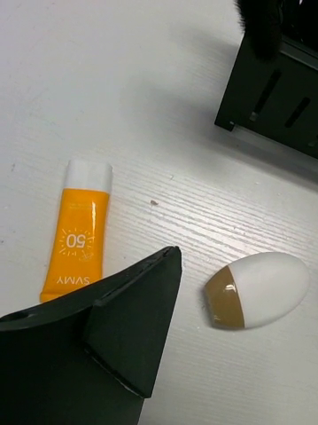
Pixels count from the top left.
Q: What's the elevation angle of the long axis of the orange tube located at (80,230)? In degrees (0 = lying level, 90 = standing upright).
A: 1 deg
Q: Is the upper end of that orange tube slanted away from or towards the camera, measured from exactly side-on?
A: away
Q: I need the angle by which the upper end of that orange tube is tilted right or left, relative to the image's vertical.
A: 8 deg right
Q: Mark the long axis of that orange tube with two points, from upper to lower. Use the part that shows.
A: (91,159) and (69,303)
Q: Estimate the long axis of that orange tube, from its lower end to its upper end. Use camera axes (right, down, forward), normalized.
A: x=0.09, y=-0.97, z=0.23
